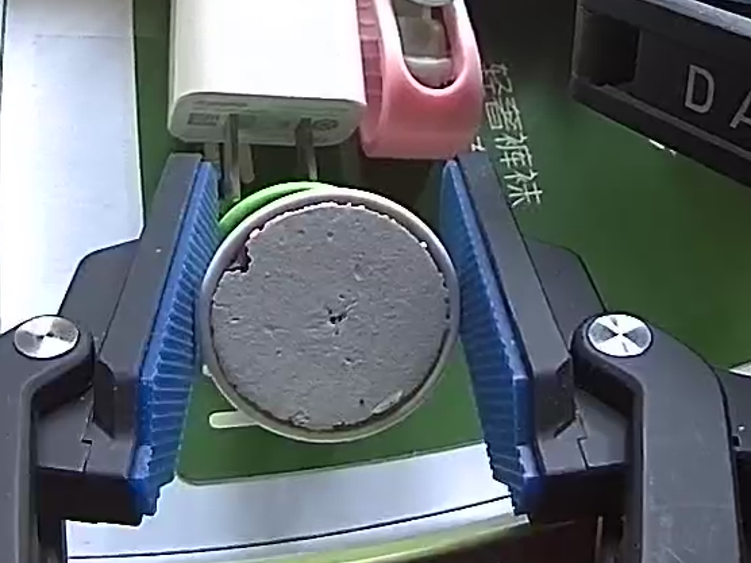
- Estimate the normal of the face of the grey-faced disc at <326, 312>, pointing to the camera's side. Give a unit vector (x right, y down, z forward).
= [0.19, 0.01, -0.98]
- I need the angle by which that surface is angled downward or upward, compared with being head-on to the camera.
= Down by 3 degrees
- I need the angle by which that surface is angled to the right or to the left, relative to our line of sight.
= Right by 8 degrees
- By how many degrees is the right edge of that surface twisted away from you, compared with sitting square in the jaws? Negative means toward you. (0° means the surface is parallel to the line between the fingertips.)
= 6
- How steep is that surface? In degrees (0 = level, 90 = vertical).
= 17 degrees
